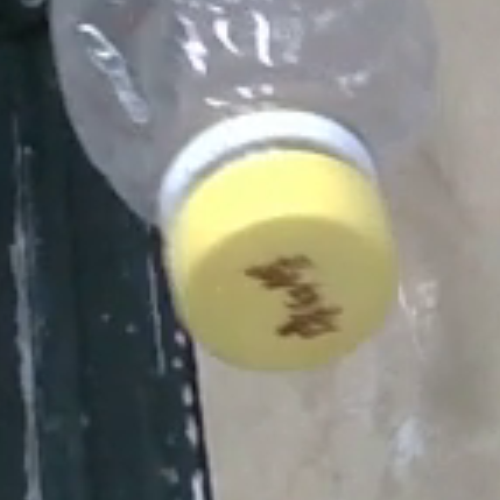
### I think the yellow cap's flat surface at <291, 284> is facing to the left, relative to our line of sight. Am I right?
no

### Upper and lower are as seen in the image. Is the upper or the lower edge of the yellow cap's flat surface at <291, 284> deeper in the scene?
the lower edge

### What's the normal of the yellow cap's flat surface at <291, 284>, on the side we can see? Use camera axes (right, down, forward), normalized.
(0.10, 0.62, -0.78)

